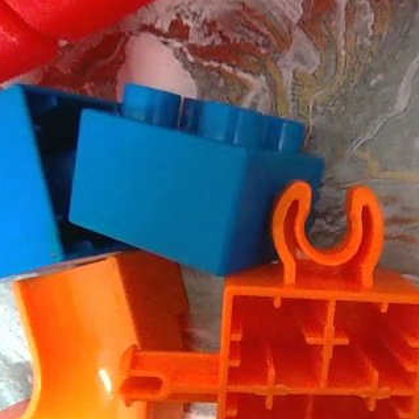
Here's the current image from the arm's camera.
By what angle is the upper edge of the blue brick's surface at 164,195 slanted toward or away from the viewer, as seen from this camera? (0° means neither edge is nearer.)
3° toward the viewer.
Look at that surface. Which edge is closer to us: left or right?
The right edge.
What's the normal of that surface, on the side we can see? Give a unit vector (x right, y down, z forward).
(-0.54, 0.06, -0.84)
